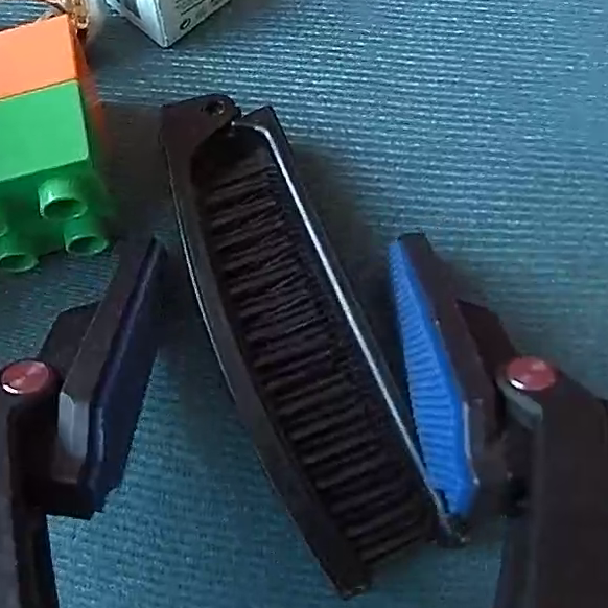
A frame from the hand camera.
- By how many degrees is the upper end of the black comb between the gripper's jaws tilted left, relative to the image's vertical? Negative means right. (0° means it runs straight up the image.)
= 22
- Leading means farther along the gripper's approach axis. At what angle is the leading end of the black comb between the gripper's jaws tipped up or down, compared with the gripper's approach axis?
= 36 degrees up
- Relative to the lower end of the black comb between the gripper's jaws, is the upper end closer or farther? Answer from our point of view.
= Farther
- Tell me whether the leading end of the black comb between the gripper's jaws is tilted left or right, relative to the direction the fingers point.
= Left
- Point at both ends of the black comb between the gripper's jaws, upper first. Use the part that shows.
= (x=199, y=94) and (x=391, y=580)
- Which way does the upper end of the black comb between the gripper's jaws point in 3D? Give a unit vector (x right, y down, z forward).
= x=-0.36, y=-0.88, z=0.31
